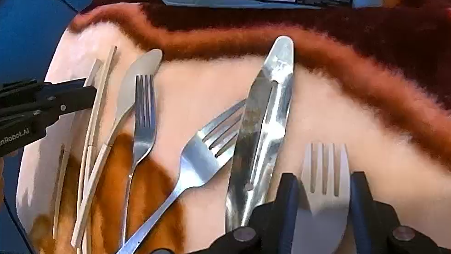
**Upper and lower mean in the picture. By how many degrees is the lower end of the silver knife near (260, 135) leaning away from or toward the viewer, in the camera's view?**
toward by 10 degrees

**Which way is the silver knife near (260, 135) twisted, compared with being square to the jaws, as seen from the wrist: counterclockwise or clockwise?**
CW

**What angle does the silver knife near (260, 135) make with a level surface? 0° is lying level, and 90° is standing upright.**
1 degree

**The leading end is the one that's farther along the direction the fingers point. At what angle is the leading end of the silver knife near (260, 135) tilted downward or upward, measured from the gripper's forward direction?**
up by 58 degrees

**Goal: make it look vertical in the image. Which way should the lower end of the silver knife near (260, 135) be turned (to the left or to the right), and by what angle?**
turn it right by 15 degrees

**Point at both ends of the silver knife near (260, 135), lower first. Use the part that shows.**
(236, 234) and (288, 37)

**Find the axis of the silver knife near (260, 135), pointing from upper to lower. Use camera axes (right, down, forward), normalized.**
[-0.29, 0.95, -0.15]

